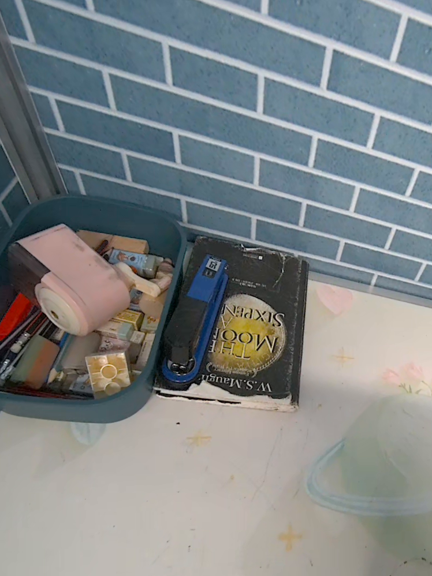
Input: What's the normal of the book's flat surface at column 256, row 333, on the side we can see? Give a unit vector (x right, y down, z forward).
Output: [-0.01, -0.67, -0.75]
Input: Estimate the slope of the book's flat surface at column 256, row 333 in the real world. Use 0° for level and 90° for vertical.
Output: 0 degrees.
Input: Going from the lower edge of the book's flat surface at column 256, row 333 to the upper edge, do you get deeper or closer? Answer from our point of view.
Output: Deeper.
